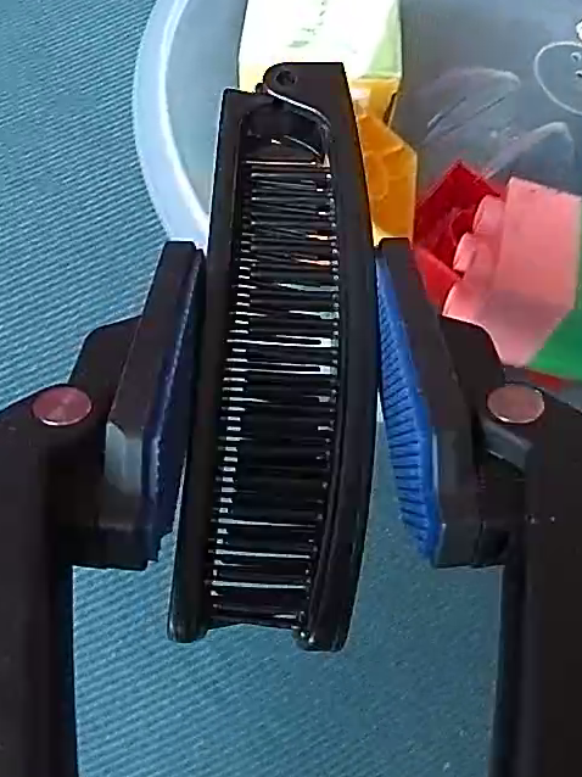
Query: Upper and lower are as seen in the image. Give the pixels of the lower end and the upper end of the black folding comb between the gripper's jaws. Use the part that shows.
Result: (265,649) and (296,61)
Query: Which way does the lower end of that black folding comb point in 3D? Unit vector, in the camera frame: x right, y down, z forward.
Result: x=-0.04, y=0.95, z=-0.31
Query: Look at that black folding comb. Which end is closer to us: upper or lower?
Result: lower
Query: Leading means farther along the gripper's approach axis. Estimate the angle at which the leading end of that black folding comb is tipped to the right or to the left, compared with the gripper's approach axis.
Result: 4 deg right
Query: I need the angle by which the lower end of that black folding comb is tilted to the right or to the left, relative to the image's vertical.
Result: 3 deg left
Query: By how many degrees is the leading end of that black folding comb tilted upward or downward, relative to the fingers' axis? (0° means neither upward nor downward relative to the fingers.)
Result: 32 deg up
